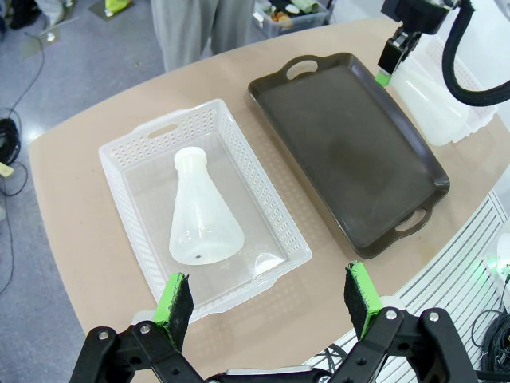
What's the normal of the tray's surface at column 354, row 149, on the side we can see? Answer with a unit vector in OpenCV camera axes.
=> x=0.11, y=-0.33, z=-0.94
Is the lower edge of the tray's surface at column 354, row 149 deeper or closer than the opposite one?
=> Closer.
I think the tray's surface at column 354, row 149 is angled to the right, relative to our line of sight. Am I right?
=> Yes.
